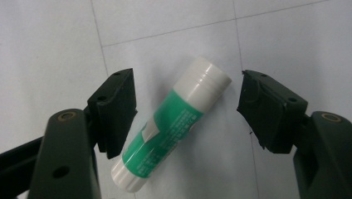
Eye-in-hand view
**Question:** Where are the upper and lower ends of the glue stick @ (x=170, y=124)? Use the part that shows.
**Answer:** (x=218, y=68) and (x=117, y=185)

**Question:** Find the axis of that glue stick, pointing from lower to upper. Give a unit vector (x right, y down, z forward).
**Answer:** [0.63, -0.76, -0.16]

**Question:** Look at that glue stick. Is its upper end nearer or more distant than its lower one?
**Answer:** nearer

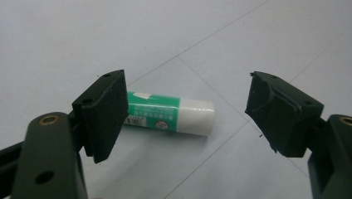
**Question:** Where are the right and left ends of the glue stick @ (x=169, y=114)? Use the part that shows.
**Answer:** (x=213, y=122) and (x=125, y=106)

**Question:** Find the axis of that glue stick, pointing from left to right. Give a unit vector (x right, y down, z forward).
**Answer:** [0.98, 0.18, -0.01]

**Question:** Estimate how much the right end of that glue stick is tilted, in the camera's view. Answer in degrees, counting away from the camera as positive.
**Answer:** -2

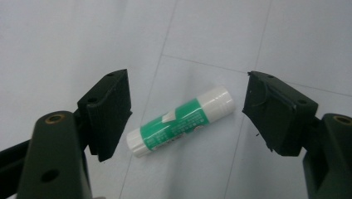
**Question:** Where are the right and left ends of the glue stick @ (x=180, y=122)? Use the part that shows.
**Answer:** (x=231, y=97) and (x=129, y=147)

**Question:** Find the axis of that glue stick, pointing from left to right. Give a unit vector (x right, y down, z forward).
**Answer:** [0.89, -0.44, -0.05]

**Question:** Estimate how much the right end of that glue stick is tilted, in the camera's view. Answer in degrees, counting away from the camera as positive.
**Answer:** -5

